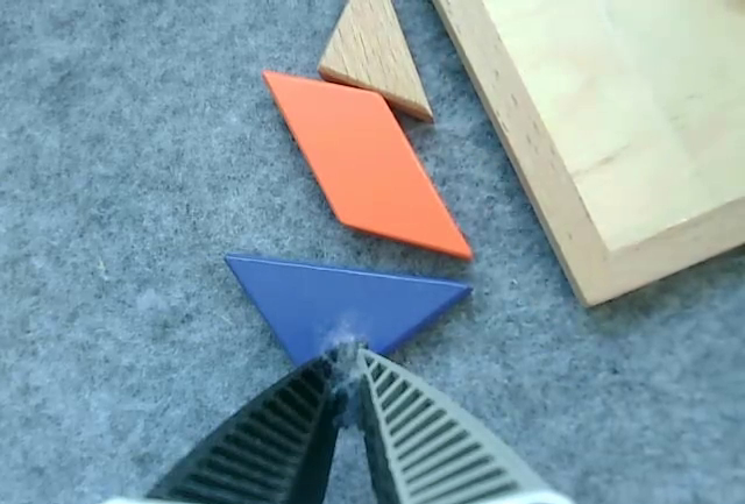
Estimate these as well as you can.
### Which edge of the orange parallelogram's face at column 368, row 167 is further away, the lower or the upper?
upper

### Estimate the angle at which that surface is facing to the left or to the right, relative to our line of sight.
12° left

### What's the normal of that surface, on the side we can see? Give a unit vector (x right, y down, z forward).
(-0.20, -0.13, -0.97)

